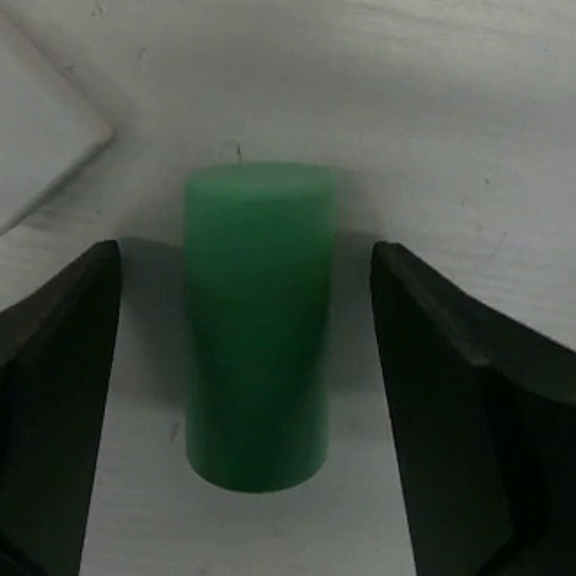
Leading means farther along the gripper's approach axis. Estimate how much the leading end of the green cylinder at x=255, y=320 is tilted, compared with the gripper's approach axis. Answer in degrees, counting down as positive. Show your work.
Ends: upper x=252, y=164; lower x=259, y=491
Axis, lower to upper (right, down, forward): (-0.01, -0.94, -0.34)
Fingers: (-0.02, -0.87, 0.49)
Result: -50
